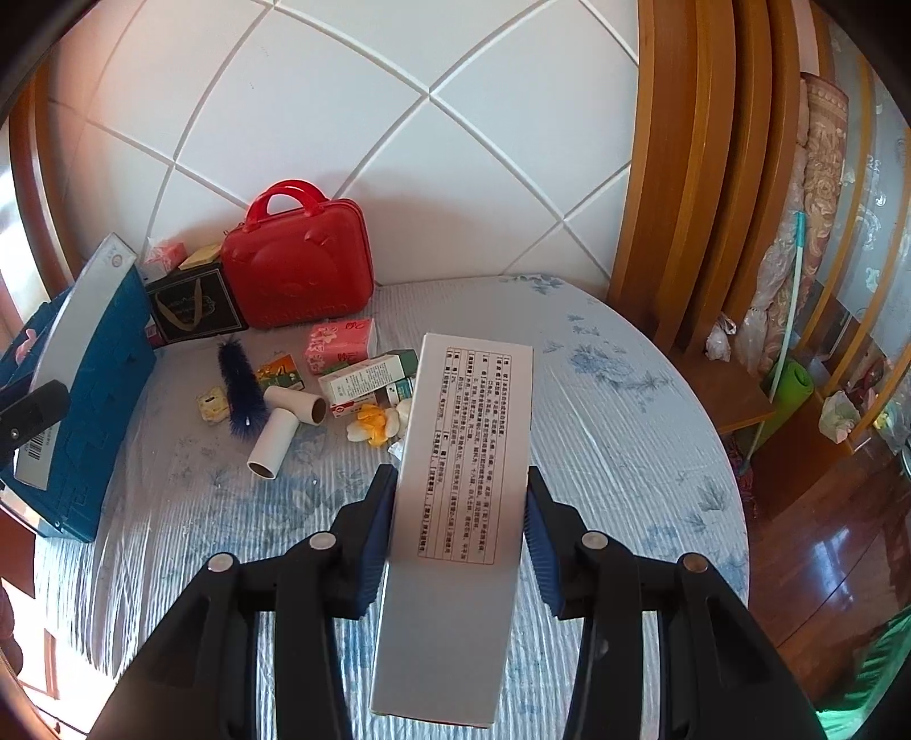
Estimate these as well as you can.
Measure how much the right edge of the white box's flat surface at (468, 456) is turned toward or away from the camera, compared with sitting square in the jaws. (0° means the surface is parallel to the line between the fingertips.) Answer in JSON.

{"direction": "away", "degrees": 1}

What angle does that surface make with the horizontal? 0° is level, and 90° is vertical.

21 degrees

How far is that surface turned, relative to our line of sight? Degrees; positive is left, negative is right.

-3

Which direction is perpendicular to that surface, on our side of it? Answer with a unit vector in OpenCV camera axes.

[0.02, -0.43, -0.90]

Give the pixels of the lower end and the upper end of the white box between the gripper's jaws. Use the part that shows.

(428, 722) and (484, 340)

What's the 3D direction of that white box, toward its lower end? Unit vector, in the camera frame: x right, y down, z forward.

[-0.14, 0.91, -0.39]

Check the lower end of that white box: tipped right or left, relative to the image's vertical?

left

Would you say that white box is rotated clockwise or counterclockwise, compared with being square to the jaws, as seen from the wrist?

clockwise

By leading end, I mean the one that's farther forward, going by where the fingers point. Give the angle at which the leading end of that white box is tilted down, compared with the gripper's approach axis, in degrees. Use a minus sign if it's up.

-55

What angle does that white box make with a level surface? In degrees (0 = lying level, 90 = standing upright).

24 degrees

